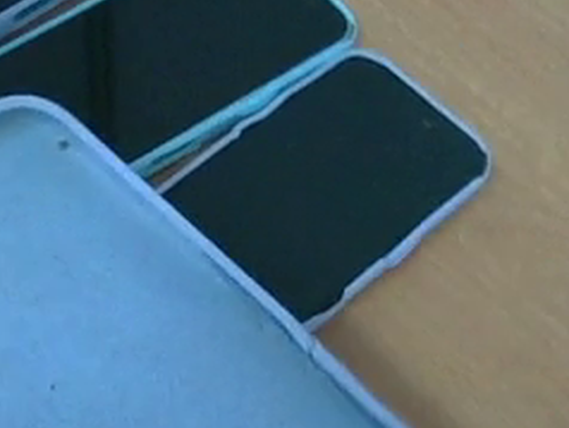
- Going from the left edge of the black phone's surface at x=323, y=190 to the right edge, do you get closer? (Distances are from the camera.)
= Nope.
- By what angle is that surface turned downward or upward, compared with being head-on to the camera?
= Upward by 35 degrees.
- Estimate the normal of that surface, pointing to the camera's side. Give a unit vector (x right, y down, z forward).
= (0.18, -0.54, -0.82)
